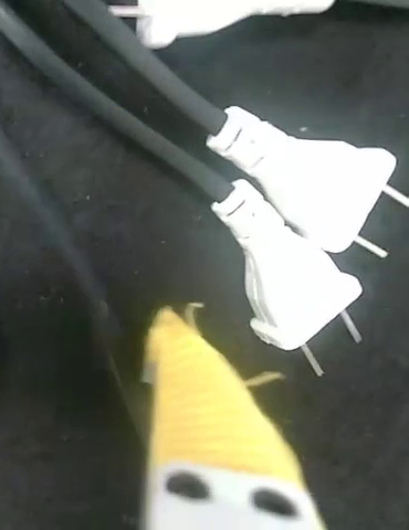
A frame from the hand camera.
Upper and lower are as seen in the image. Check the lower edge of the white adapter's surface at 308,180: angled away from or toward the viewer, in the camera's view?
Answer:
Away from the viewer
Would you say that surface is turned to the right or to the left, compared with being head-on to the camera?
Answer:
To the right
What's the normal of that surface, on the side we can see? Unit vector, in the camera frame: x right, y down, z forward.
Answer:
x=0.30, y=0.38, z=-0.88
